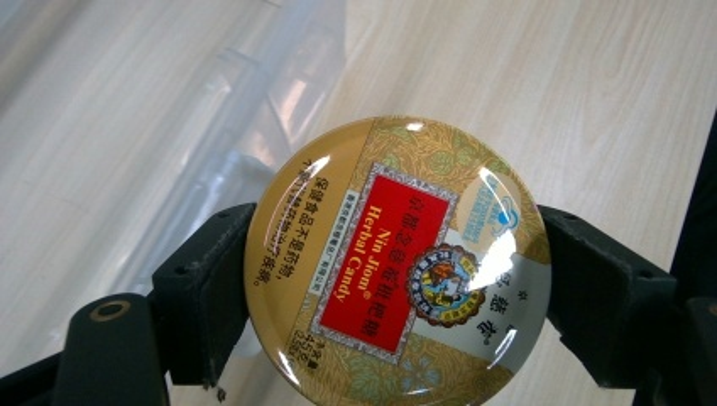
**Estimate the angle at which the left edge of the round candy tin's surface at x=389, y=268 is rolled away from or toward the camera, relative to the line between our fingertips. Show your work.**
Normal (right, down, forward): (-0.01, -0.07, -1.00)
Line between the fingertips: (1.00, 0.00, 0.00)
Result: 0 degrees.

